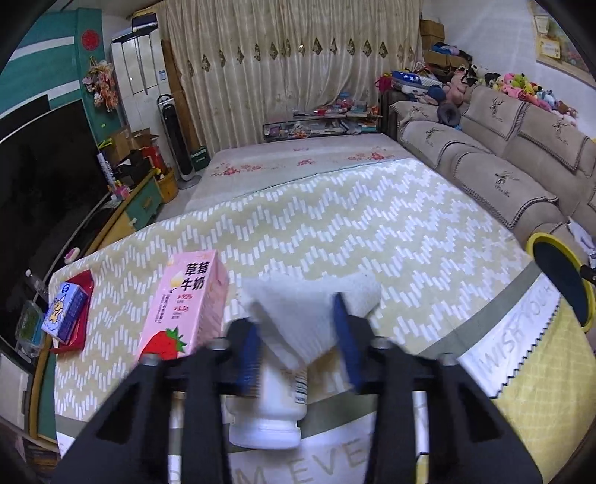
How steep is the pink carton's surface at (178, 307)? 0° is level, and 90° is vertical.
3 deg.
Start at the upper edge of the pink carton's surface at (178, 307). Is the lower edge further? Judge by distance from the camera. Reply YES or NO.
NO
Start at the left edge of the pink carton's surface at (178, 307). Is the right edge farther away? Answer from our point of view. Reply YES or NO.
NO
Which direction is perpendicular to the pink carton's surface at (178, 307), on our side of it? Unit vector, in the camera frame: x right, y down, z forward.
x=-0.12, y=-0.73, z=-0.67
